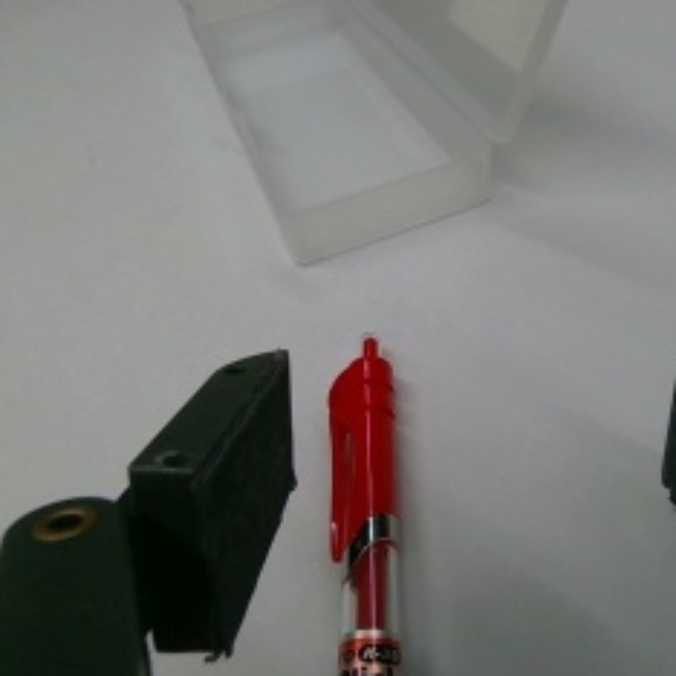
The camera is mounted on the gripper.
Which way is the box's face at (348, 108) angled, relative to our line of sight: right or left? Left
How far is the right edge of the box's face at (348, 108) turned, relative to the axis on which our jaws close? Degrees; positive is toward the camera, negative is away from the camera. 6
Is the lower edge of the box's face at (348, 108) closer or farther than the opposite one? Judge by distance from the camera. Closer
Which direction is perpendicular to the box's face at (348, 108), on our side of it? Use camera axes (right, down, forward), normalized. x=-0.20, y=-0.66, z=-0.72
